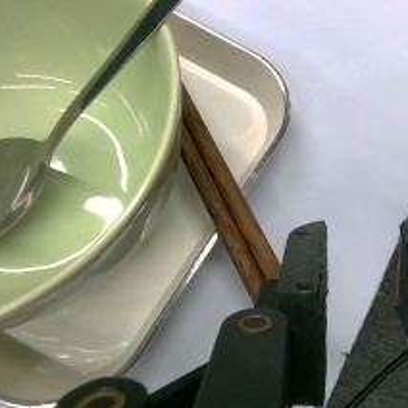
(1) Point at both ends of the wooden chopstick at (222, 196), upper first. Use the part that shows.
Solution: (171, 92) and (270, 291)
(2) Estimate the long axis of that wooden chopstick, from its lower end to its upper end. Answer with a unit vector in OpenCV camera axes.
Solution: (-0.38, -0.83, 0.41)
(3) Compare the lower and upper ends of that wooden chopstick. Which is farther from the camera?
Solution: Upper.
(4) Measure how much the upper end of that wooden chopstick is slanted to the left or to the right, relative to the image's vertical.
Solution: Left by 26°.
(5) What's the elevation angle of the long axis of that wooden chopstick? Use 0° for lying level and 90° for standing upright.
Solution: 3°.
